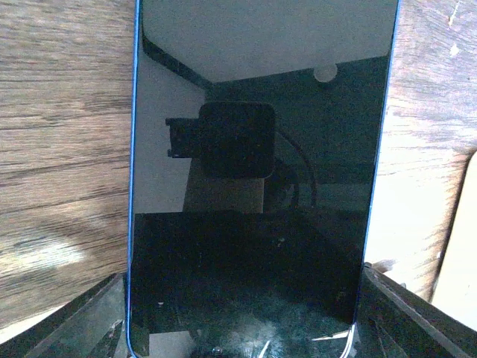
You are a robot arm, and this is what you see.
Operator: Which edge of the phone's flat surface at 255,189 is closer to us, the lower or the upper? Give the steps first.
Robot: Normal (right, down, forward): [0.07, 0.14, -0.99]
Result: The upper edge
